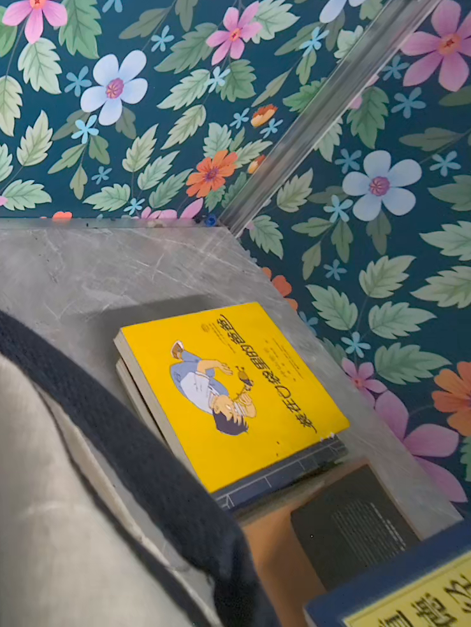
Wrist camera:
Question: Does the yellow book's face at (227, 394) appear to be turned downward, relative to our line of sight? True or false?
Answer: False

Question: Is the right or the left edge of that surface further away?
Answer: The right edge

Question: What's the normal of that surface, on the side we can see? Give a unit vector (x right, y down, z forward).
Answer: (0.59, -0.54, -0.60)

